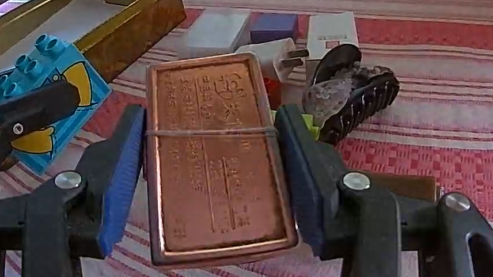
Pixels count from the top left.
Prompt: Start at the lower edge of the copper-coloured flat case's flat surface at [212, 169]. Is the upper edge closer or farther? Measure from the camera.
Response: farther

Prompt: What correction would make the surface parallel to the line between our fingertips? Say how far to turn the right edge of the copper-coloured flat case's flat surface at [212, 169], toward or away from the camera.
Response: turn it 4° away from the camera

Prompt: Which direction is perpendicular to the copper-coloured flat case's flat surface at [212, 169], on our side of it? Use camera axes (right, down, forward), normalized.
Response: x=0.02, y=-0.45, z=-0.89

